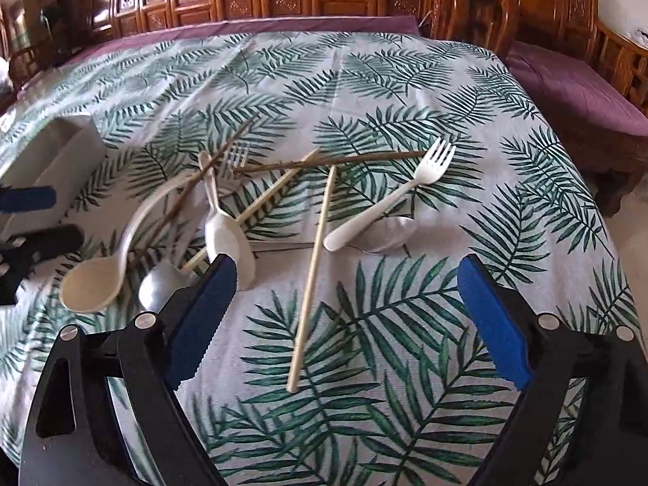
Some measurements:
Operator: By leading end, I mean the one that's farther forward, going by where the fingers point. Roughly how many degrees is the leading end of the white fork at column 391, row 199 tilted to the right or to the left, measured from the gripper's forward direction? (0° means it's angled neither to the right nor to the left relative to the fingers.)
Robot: 49° right
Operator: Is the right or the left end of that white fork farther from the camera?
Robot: Right
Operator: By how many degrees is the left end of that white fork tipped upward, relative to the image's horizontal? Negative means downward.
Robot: -38
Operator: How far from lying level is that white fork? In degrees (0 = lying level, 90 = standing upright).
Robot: 2°
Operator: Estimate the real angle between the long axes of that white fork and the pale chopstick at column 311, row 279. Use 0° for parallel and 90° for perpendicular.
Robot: 41°
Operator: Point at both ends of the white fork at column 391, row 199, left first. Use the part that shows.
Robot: column 326, row 248 and column 455, row 147
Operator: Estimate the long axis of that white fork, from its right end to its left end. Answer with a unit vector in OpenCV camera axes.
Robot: (-0.75, 0.55, -0.36)
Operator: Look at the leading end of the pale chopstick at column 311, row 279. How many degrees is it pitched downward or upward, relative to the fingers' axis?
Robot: 27° up
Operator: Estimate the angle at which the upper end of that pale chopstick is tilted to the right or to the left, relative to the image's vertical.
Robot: 10° right
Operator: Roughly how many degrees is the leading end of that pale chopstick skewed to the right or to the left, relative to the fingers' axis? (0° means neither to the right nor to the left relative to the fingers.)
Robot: 6° right
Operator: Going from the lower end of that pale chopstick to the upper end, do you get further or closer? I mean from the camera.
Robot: Further
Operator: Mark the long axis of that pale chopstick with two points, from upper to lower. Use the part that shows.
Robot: column 333, row 165 and column 291, row 392
